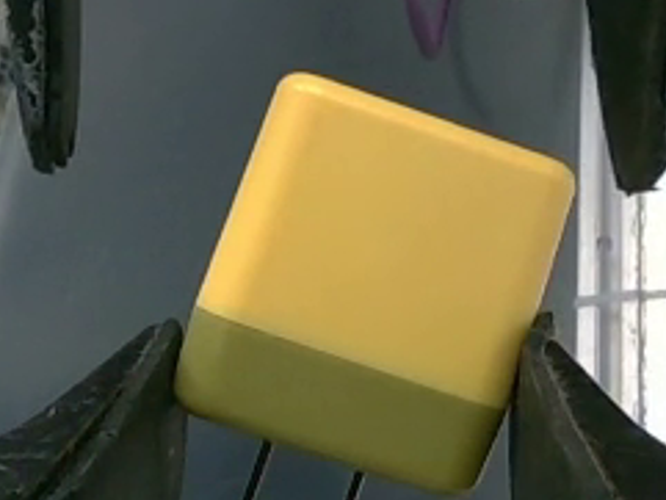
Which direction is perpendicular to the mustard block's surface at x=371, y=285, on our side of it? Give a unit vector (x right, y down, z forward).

[0.03, 0.03, -1.00]

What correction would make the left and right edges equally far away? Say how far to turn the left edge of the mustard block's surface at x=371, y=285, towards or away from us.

Turn it 4° away from us.

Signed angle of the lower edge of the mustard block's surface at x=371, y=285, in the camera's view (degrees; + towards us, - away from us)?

-4

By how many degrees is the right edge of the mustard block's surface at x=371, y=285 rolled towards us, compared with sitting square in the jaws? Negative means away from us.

-5

